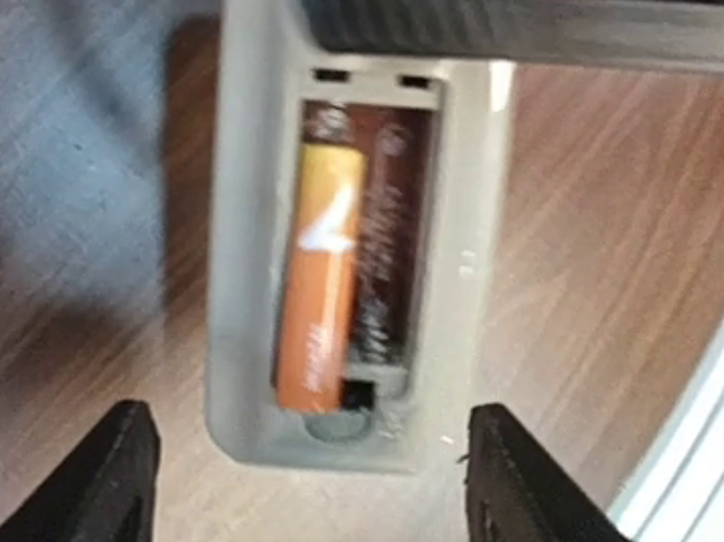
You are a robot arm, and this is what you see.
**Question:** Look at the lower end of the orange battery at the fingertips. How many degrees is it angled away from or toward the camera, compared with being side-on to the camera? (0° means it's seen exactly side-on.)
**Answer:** 13° away from the camera

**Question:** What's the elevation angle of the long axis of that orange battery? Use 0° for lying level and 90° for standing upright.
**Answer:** 13°

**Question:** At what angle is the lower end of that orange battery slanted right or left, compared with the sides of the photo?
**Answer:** 5° left

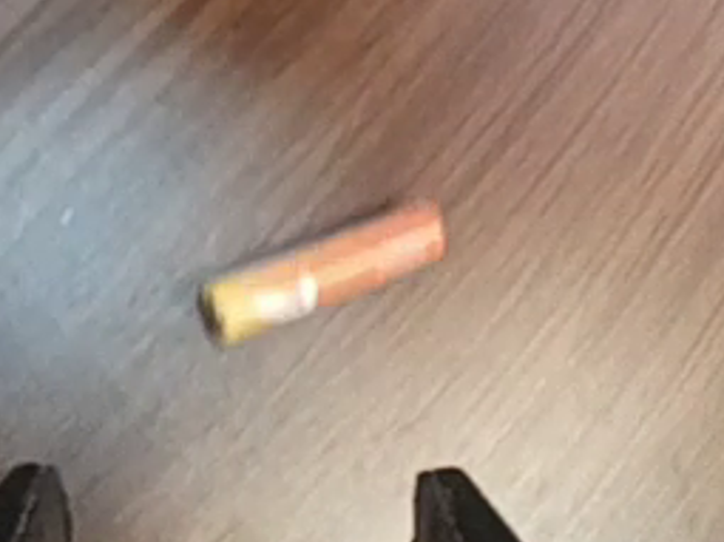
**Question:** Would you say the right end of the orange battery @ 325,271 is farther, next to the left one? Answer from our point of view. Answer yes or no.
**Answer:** yes

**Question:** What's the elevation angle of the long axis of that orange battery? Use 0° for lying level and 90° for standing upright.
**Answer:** 2°

